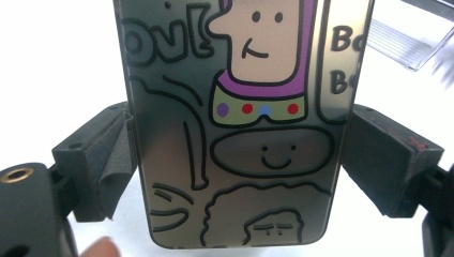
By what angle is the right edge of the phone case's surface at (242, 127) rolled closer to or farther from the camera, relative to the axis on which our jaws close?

3 deg farther

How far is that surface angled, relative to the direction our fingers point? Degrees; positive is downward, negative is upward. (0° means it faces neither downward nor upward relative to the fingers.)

5

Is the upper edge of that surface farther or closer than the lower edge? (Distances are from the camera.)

Closer

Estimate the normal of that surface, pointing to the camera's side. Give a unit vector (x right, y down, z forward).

[0.06, 0.39, -0.92]

